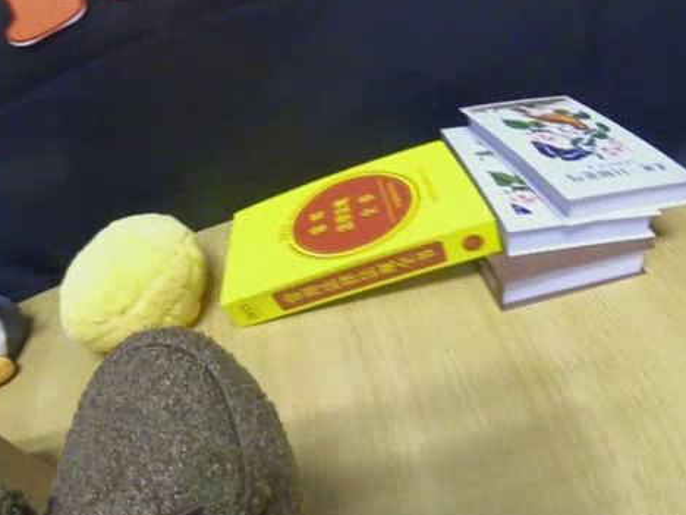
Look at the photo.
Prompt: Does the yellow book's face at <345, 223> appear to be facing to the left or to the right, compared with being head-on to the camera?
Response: to the left

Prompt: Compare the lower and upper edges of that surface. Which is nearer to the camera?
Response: the lower edge

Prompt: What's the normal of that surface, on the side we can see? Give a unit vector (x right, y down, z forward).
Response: (-0.38, -0.69, -0.62)

